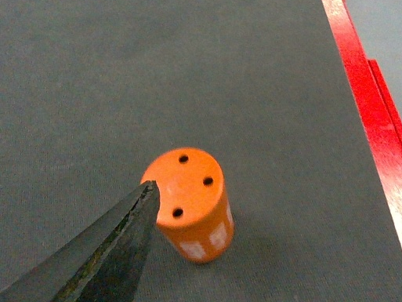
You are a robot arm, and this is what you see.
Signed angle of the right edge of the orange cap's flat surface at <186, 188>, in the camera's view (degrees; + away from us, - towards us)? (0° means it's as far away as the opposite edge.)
-11

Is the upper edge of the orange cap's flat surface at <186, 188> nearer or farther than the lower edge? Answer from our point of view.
Farther.

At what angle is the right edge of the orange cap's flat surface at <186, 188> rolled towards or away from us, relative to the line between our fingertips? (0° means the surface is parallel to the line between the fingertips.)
Away by 1 degree.

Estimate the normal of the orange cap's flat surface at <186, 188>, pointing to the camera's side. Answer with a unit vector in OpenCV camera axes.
[-0.12, -0.52, -0.84]

